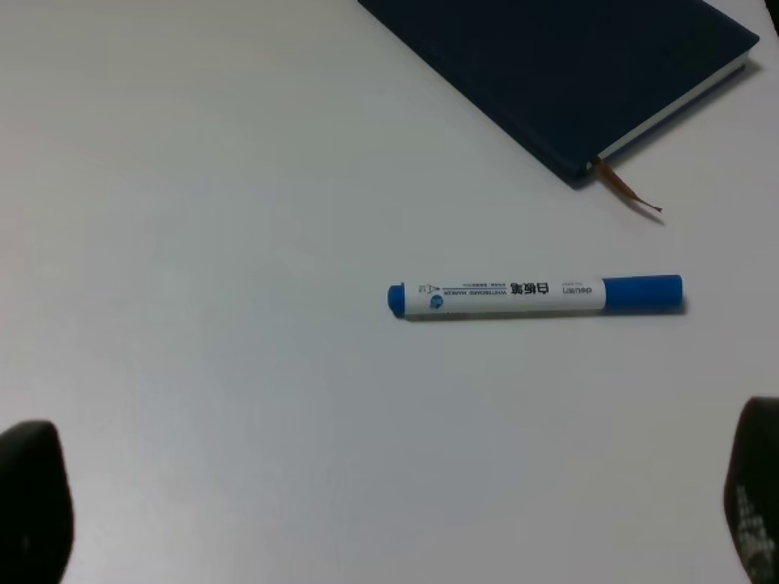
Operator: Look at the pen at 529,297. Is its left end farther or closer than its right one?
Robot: Closer
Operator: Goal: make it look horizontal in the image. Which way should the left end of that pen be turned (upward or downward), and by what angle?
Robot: Turn it 2 degrees up
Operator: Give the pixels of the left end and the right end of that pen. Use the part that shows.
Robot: 388,302 and 682,291
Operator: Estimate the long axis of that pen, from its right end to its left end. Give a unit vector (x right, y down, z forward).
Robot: x=-1.00, y=0.04, z=-0.09
